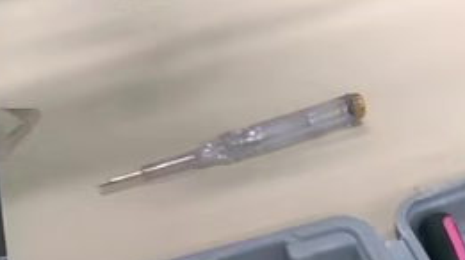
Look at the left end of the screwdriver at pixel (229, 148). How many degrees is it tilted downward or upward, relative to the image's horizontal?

Down by 17 deg

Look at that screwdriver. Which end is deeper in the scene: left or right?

Right

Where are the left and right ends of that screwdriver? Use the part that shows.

(99, 188) and (366, 106)

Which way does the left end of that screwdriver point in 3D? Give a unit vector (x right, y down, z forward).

(-0.95, 0.27, -0.17)

